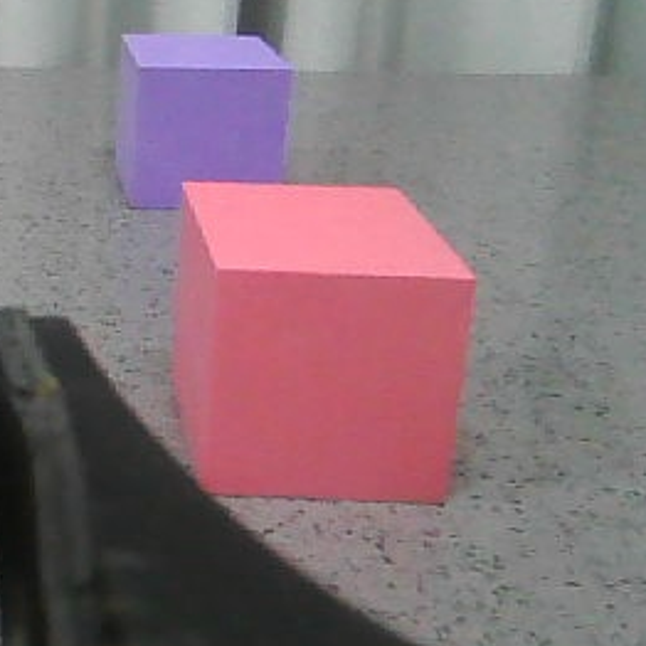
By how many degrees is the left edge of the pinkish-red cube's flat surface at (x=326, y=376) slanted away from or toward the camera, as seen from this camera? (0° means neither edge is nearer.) Toward by 12°
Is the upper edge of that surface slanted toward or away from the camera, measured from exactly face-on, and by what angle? Toward by 29°
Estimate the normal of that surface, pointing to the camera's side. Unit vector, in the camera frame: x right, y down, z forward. [0.19, 0.44, -0.88]
